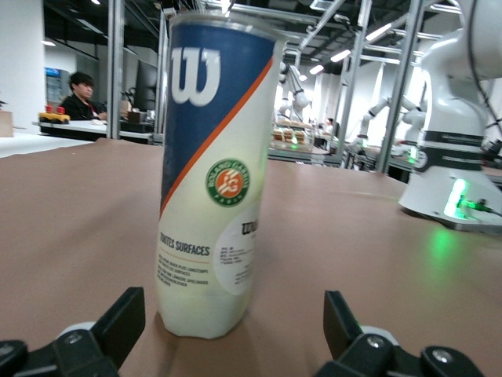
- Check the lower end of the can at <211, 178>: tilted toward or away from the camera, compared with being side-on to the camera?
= away from the camera
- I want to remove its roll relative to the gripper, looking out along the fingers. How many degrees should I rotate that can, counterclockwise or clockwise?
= turn it counterclockwise by 9 degrees
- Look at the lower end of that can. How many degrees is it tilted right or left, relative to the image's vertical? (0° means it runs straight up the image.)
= left by 6 degrees
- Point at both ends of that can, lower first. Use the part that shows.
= <196, 337> and <228, 15>
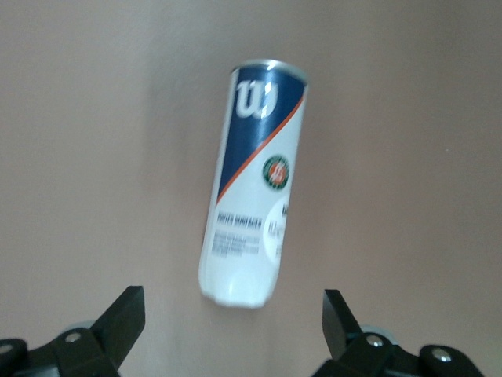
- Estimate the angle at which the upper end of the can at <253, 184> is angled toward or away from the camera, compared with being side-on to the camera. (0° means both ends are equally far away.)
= away from the camera by 2 degrees
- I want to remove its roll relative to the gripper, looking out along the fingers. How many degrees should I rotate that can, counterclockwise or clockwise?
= turn it counterclockwise by 10 degrees
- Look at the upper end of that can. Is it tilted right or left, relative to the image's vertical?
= right
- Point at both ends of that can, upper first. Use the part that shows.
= <272, 59> and <234, 306>
